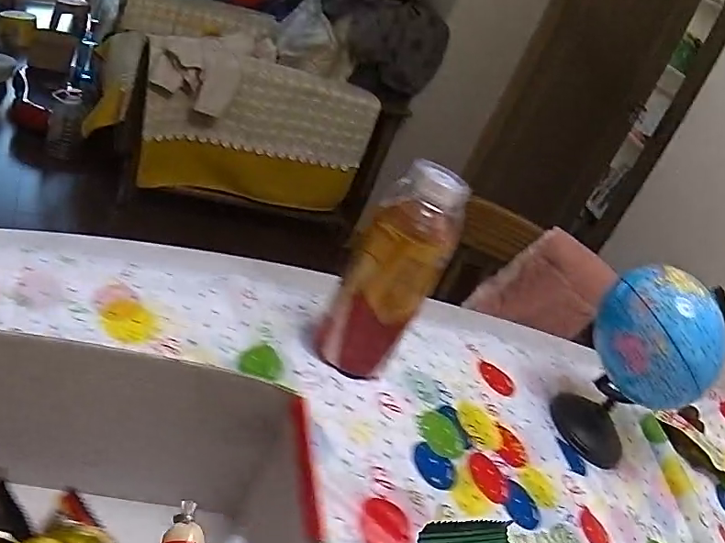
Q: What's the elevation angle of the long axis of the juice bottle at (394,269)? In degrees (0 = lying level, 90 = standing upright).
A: 82 degrees
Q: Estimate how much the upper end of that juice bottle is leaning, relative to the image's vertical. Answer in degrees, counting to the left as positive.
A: -27
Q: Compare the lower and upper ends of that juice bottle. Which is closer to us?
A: the upper end
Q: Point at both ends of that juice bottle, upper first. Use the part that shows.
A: (445,168) and (340,371)
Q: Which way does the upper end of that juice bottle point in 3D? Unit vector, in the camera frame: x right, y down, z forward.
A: (0.43, -0.85, -0.31)
